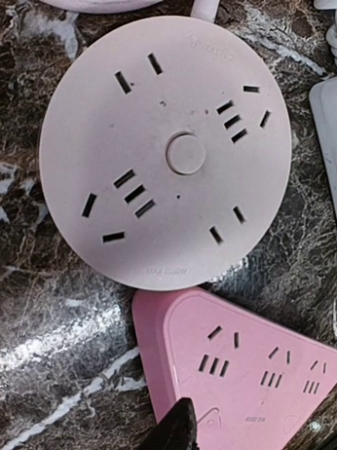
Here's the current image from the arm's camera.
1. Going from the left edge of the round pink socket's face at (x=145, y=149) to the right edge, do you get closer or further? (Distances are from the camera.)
further
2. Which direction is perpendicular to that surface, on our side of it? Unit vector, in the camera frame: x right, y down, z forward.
x=0.39, y=0.22, z=-0.90
